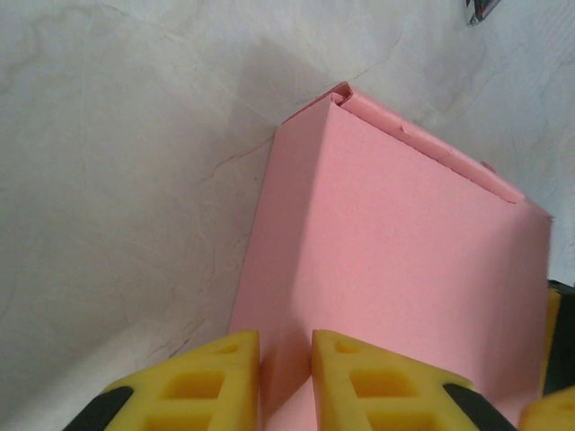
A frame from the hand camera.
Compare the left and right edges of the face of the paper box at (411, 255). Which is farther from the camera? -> the right edge
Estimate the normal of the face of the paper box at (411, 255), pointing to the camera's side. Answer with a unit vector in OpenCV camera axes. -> x=0.52, y=-0.04, z=-0.85
